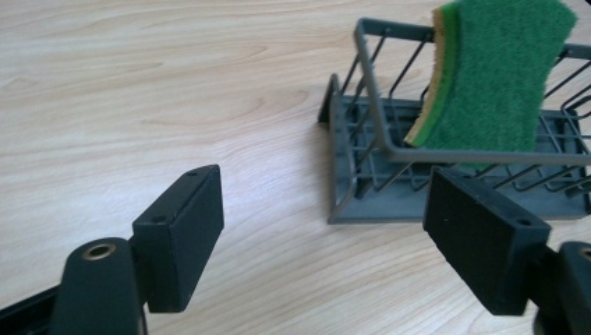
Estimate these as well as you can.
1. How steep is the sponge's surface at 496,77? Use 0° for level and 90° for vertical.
41 degrees.
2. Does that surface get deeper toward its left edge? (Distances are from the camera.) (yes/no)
No.
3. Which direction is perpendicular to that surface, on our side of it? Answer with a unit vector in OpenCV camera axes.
[0.10, 0.24, -0.97]
